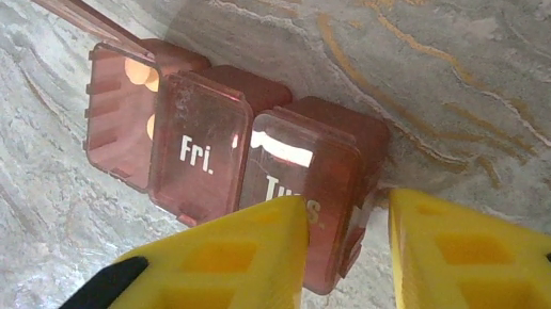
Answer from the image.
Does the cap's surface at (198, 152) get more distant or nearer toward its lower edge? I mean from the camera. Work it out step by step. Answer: Normal (right, down, forward): [-0.54, 0.31, -0.78]
Result: More distant.
